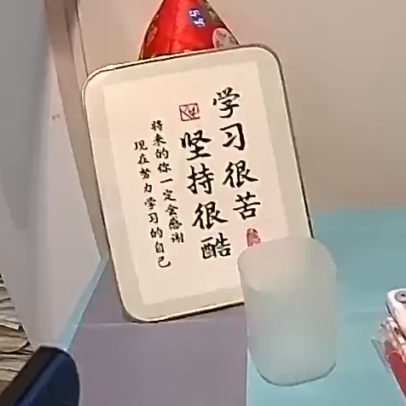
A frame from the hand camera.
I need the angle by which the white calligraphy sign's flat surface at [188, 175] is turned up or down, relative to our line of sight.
up by 3 deg
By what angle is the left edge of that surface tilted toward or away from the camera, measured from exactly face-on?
toward by 2 deg
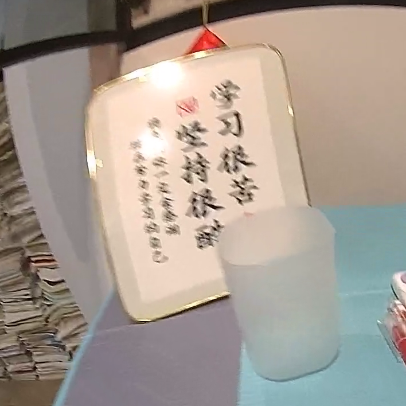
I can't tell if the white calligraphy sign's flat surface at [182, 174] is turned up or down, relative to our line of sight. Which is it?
up
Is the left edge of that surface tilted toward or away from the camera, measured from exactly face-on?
away
